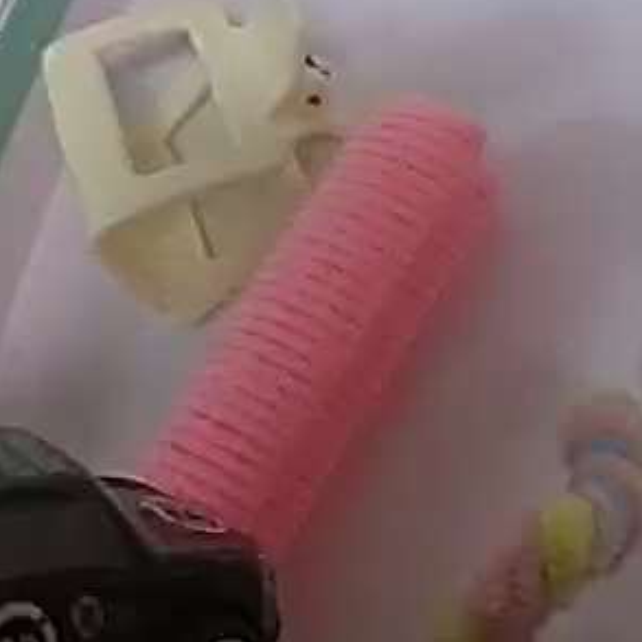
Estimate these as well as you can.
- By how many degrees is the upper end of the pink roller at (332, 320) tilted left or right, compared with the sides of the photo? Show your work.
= Ends: upper (464, 116); lower (211, 530)
Result: 31° right
